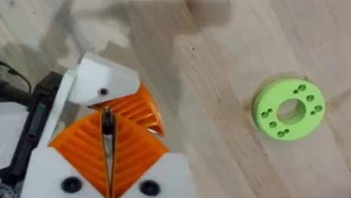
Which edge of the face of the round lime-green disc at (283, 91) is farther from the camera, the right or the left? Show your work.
Normal (right, down, forward): (0.13, 0.25, -0.96)
Result: Right

